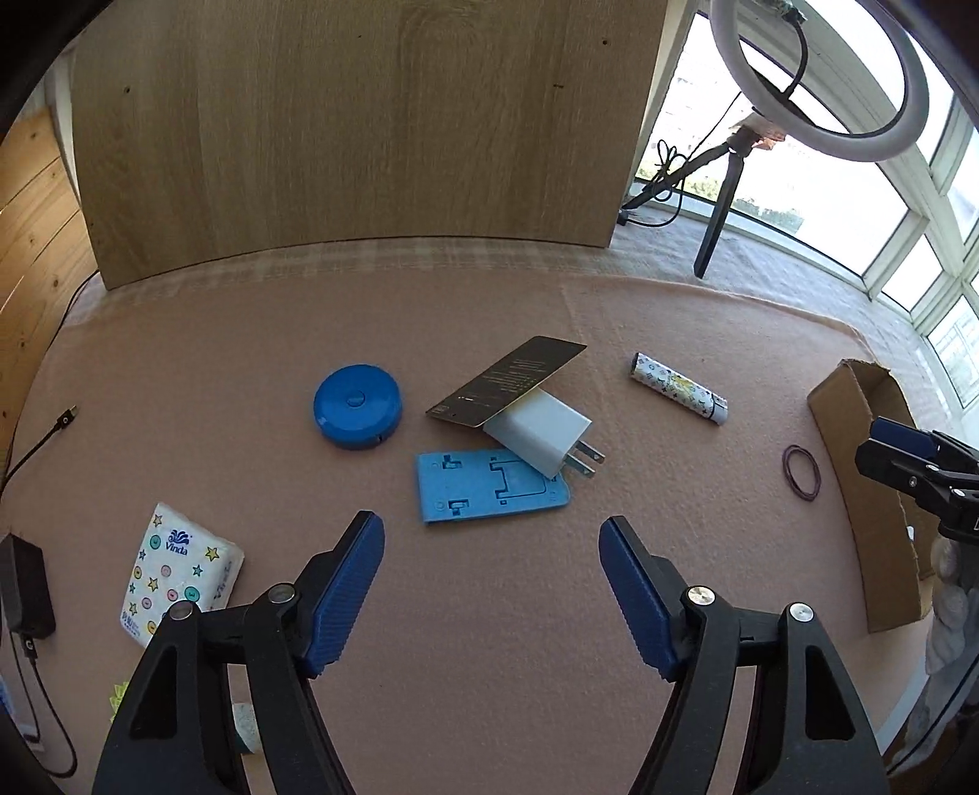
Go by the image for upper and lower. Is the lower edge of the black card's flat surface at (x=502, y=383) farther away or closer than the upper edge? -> Closer.
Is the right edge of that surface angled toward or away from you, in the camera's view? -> Toward me.
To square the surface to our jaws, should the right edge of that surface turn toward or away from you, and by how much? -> Turn it away from me by 19 deg.
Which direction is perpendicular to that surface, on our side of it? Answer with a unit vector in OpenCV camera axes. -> (-0.32, -0.85, -0.42)
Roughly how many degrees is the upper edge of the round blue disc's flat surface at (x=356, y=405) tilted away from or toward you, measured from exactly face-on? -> Away from me by 32 deg.
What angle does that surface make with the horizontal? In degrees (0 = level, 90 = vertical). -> 1 deg.
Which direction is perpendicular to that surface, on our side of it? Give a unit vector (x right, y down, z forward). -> (0.15, -0.53, -0.83)
